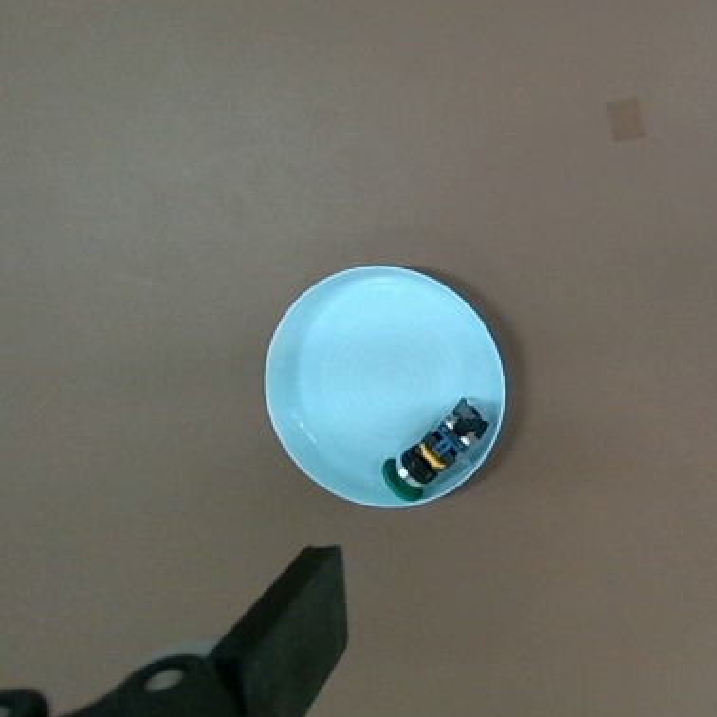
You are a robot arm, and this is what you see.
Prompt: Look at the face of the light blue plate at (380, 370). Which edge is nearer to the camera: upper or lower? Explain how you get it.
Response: Normal (right, down, forward): (-0.38, 0.18, -0.91)
Result: Upper.

